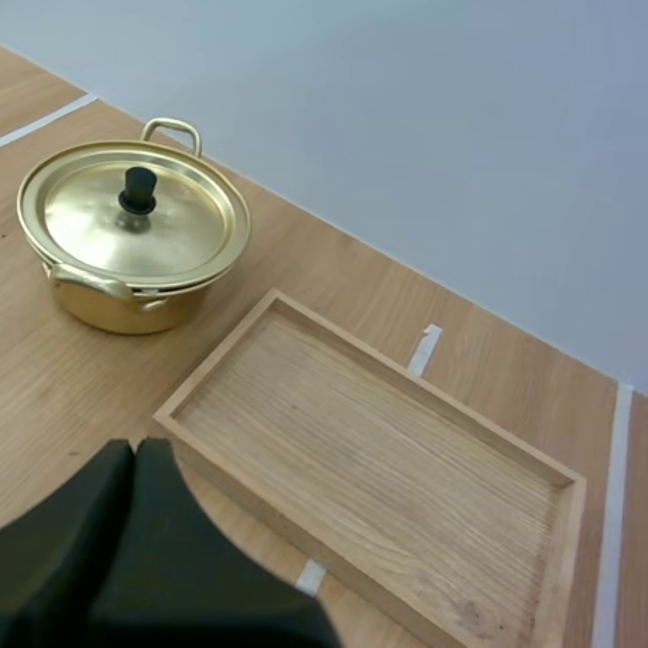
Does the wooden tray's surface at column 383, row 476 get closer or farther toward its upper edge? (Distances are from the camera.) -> Farther.
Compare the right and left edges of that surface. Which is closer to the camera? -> The left edge.
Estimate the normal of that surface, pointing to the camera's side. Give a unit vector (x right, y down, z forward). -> [0.33, -0.64, -0.70]
